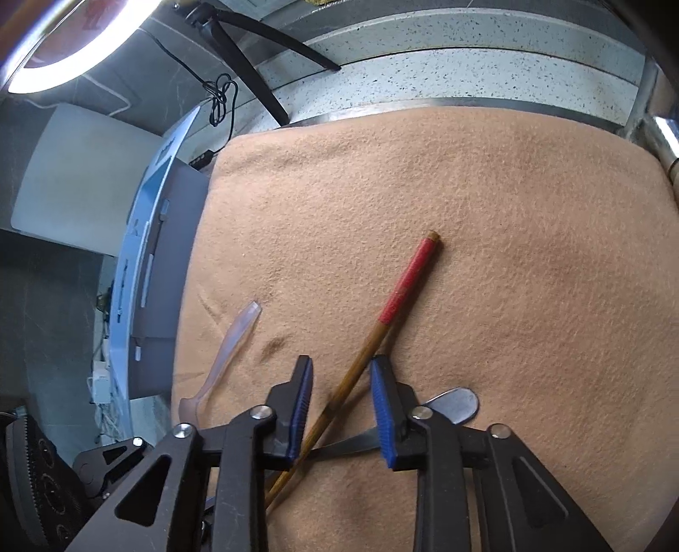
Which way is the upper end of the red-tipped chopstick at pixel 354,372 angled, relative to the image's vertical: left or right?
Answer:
right
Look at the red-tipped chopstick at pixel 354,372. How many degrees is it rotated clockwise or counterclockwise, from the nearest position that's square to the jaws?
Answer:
clockwise by 28 degrees
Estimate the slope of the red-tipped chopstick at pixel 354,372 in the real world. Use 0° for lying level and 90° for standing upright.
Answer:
1 degree
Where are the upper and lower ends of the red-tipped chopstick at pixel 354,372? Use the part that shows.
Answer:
433,231 and 264,504
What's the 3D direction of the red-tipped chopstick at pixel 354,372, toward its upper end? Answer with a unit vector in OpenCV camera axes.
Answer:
[0.48, -0.88, -0.06]
